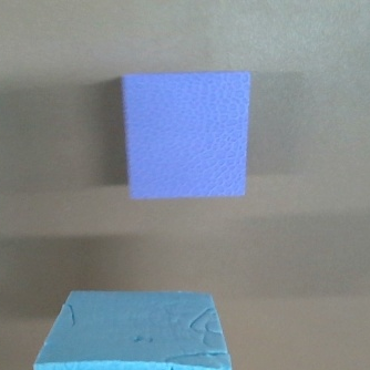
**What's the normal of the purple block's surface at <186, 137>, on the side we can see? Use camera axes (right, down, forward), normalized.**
(0.06, 0.27, -0.96)

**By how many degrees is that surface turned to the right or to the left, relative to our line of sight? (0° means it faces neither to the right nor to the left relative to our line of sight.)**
4 degrees to the right.

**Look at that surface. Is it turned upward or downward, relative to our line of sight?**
Downward.

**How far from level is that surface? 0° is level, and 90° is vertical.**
1 degree.

